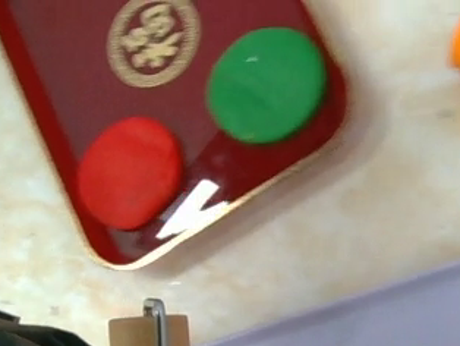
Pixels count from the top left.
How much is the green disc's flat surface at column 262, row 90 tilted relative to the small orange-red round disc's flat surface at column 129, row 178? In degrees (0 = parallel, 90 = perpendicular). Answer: 3°
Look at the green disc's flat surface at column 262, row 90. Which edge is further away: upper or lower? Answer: upper
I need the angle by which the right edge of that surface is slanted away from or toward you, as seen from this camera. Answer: toward by 21°
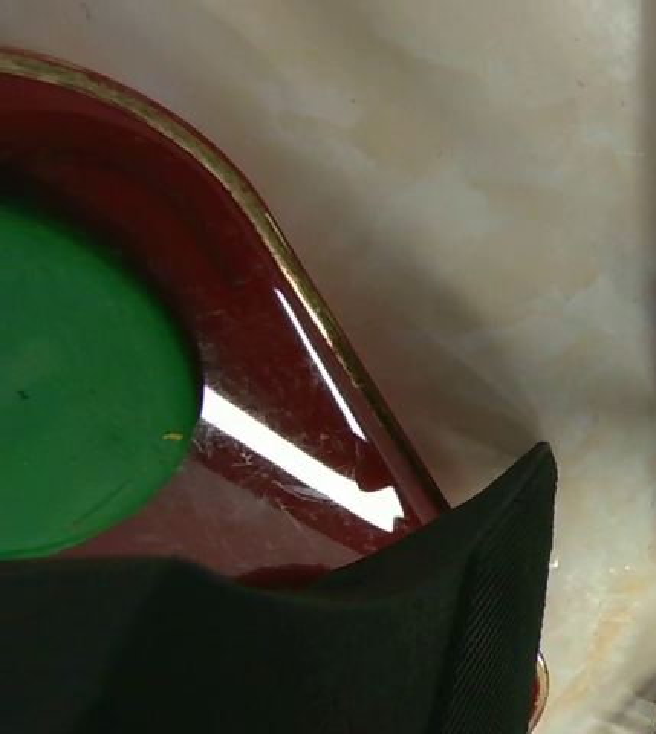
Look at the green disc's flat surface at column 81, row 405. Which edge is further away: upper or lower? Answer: lower
